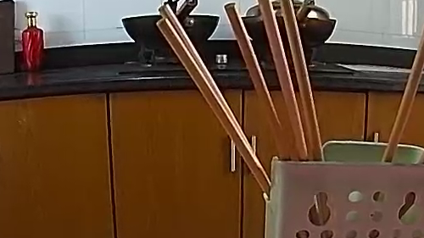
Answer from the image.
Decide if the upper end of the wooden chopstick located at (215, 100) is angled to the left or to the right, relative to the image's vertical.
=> left
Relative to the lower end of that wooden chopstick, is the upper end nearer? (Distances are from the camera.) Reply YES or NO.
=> YES
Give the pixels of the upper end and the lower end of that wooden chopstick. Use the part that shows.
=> (159, 10) and (270, 192)
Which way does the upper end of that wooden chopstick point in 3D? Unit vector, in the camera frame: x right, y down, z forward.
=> [-0.48, -0.78, -0.40]
